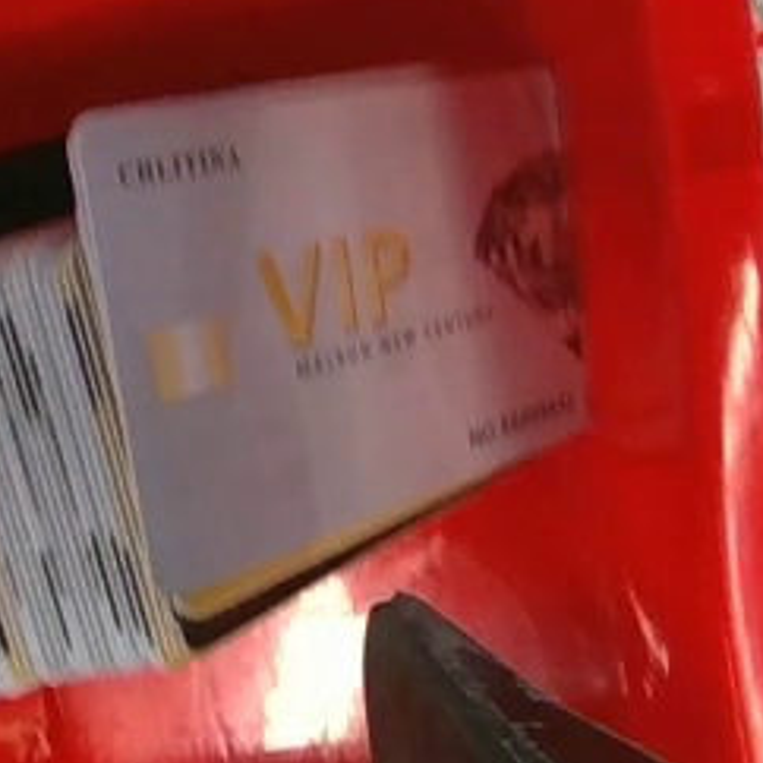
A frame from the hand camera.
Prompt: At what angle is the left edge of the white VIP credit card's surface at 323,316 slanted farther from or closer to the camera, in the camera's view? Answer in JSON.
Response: {"direction": "closer", "degrees": 45}

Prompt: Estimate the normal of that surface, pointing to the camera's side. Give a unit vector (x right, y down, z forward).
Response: (0.73, 0.09, -0.67)

